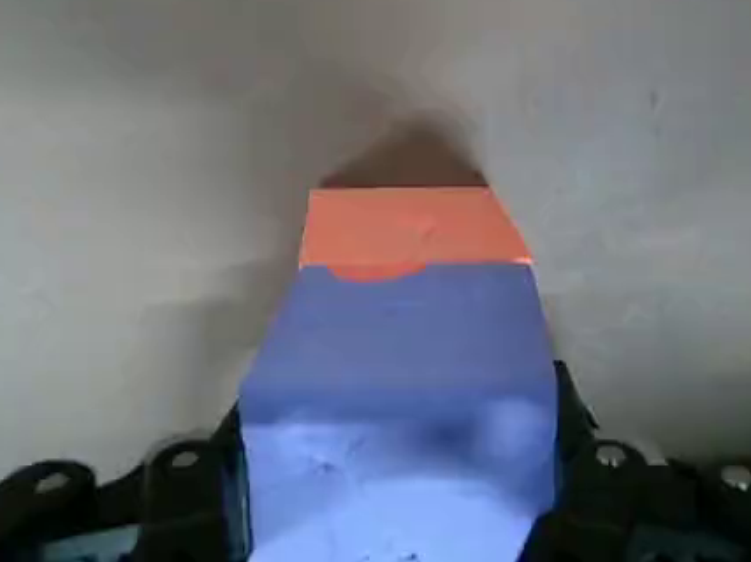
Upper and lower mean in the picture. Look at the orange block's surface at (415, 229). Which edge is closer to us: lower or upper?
the lower edge
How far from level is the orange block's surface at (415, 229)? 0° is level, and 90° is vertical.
87°
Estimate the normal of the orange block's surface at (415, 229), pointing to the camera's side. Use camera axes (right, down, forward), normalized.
[0.00, -0.92, -0.40]
